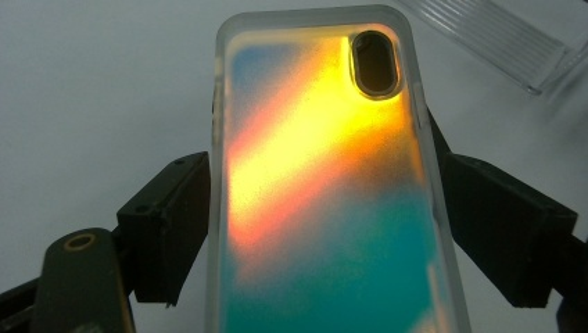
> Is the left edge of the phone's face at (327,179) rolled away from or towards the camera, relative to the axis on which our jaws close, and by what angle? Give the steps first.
Normal (right, down, forward): x=-0.07, y=-0.23, z=-0.97
Line between the fingertips: x=1.00, y=0.00, z=0.00
Result: Away from the camera by 4 deg.
